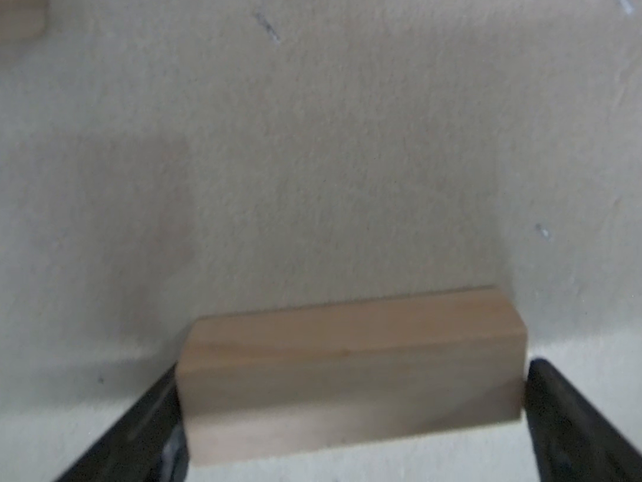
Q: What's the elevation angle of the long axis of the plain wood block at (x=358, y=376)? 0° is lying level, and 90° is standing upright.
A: 0 deg
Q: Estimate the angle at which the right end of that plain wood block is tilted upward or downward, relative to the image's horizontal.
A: up by 8 deg
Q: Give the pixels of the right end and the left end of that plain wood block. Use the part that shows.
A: (x=531, y=352) and (x=172, y=401)
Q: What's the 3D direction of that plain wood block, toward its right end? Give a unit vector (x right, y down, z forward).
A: (1.00, -0.08, -0.05)
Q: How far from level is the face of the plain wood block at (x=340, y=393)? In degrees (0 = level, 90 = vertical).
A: 2 deg
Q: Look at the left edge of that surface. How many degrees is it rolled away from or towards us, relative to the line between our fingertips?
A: towards by 4 deg
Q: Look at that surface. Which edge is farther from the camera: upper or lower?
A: lower
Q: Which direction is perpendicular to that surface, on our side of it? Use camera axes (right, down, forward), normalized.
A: (-0.01, 0.46, -0.89)
